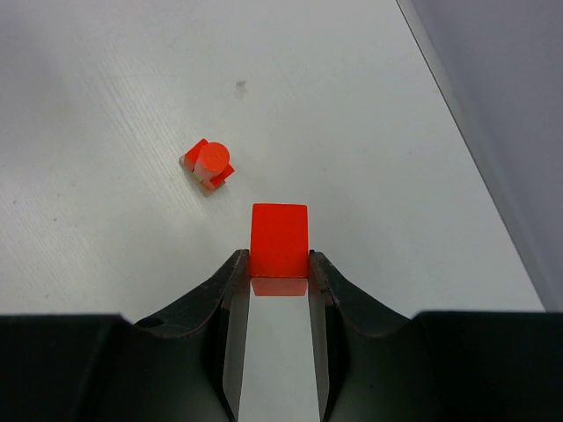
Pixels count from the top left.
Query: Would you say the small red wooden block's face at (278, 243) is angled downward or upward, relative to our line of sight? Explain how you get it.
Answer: Normal (right, down, forward): x=0.07, y=-0.36, z=-0.93
Result: Up
